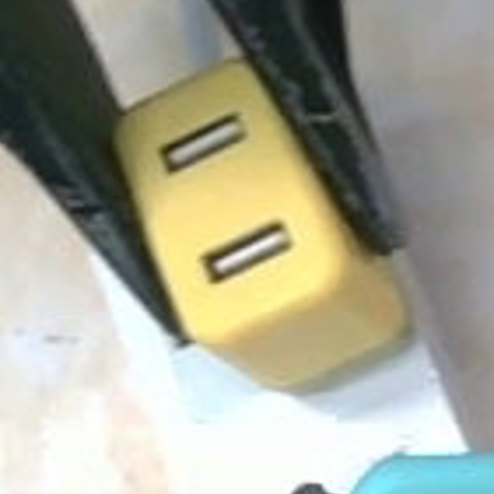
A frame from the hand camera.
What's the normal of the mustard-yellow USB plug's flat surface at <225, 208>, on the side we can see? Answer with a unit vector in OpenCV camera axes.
[-0.31, -0.28, -0.91]
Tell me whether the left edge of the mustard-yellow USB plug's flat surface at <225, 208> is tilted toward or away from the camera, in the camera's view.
Away
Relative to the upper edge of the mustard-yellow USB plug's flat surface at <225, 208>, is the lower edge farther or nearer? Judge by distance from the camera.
Nearer
